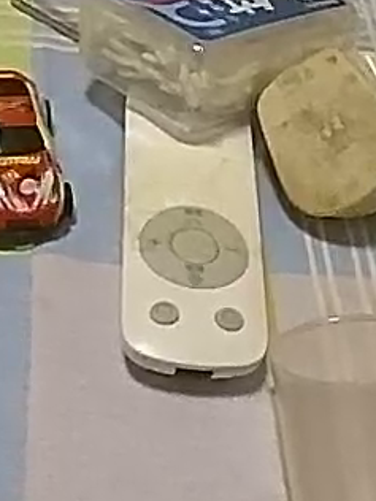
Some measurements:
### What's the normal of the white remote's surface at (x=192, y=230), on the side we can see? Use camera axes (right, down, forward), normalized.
[0.17, -0.67, -0.73]

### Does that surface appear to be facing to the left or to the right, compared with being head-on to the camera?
right

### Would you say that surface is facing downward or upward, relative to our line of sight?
up

